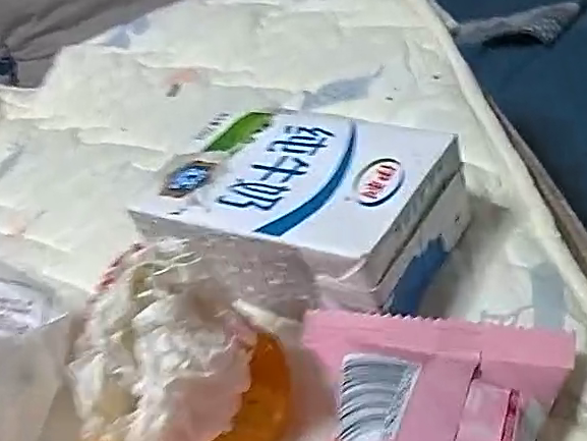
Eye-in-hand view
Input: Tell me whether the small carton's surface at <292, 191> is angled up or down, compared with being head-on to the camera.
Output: Up.
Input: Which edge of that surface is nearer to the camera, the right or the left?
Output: Right.
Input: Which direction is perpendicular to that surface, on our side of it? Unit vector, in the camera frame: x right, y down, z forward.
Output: (-0.30, -0.73, -0.61)
